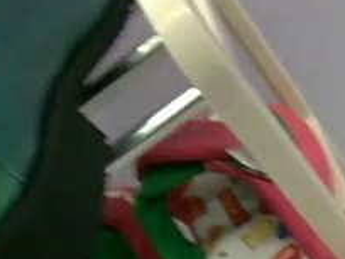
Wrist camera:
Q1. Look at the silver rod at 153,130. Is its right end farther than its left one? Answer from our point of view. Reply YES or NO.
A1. NO

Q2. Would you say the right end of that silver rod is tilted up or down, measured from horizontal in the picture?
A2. Up.

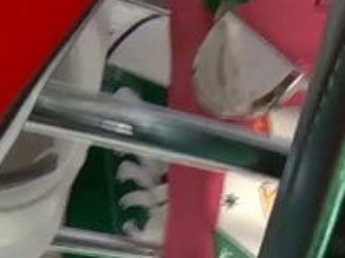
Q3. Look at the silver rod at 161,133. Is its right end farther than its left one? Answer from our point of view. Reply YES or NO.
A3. YES

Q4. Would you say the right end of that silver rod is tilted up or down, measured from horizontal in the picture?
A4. Down.

